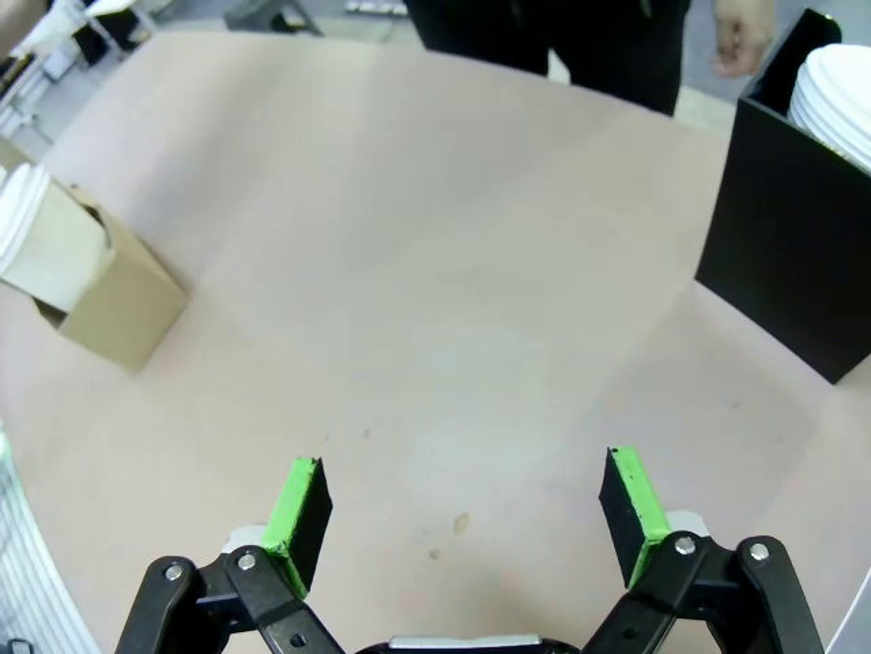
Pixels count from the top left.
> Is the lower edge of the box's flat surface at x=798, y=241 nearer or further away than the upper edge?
Further away.
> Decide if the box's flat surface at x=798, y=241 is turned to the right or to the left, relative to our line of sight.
To the left.
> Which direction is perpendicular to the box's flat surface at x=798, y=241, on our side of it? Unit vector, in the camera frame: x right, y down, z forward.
x=-0.68, y=0.73, z=-0.13
